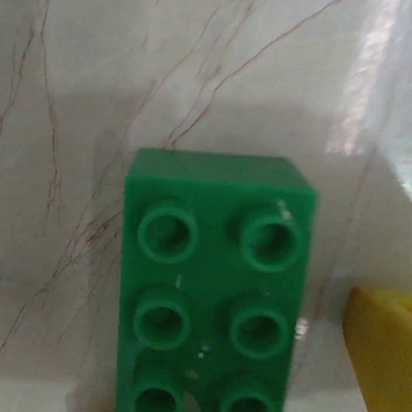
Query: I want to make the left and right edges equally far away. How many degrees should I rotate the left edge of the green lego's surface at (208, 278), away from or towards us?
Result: Turn it 3 deg away from us.
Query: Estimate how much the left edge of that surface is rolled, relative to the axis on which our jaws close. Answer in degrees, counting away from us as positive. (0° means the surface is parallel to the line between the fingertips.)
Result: 3
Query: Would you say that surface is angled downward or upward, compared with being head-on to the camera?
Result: Down.
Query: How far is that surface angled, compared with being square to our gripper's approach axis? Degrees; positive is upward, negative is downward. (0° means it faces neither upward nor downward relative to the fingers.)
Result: 14
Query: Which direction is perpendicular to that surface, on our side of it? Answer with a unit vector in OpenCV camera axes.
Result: [0.05, 0.33, -0.94]
